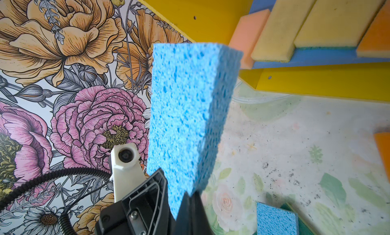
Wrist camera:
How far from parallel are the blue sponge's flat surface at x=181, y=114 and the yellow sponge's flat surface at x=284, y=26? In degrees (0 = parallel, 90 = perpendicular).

21°

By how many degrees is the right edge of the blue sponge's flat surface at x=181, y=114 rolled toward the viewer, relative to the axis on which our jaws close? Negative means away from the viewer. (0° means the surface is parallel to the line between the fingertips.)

51

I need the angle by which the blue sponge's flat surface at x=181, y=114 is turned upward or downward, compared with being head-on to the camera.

Downward by 8°

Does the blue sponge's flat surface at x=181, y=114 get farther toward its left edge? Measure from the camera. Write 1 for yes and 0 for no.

1

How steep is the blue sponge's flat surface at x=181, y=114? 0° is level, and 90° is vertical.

22°

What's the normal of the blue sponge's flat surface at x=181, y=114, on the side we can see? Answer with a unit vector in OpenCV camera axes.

(-0.76, 0.09, -0.65)

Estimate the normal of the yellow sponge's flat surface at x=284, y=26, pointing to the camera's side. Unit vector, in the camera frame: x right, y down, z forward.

(-0.77, -0.27, -0.58)

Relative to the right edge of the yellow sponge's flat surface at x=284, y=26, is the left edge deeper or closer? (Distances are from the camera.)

Deeper

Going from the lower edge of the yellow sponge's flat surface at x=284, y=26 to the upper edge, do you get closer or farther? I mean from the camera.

Farther

